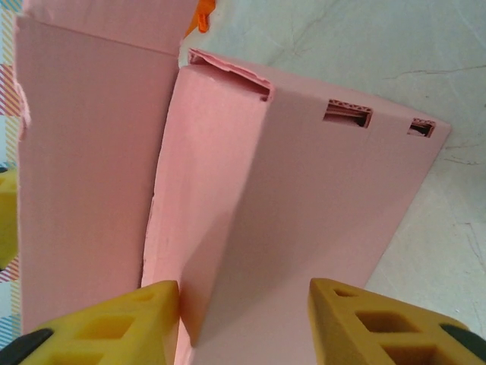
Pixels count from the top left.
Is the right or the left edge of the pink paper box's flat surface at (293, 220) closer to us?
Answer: the left edge
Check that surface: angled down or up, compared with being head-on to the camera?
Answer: down
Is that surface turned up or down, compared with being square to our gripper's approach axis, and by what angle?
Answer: down by 7°
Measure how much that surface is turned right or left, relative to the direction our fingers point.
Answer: right by 35°
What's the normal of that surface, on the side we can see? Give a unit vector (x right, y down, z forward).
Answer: x=0.58, y=0.44, z=-0.69
